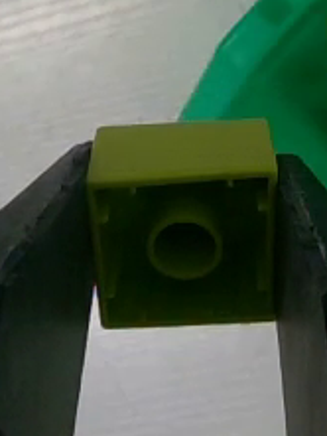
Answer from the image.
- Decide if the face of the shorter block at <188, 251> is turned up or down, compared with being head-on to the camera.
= down
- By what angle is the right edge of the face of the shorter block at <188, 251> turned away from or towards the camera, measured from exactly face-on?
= towards by 4°
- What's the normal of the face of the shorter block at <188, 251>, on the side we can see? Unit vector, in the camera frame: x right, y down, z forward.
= (-0.09, 0.46, -0.89)
